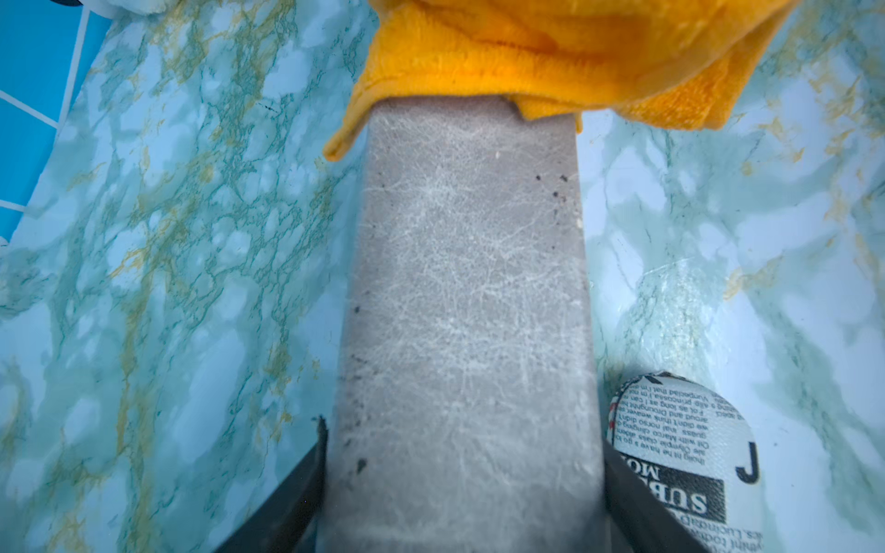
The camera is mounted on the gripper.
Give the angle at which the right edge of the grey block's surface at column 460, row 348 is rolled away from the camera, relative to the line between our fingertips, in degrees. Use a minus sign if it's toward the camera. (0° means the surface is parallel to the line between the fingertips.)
2
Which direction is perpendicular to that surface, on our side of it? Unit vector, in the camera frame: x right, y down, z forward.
x=-0.01, y=-0.22, z=-0.98
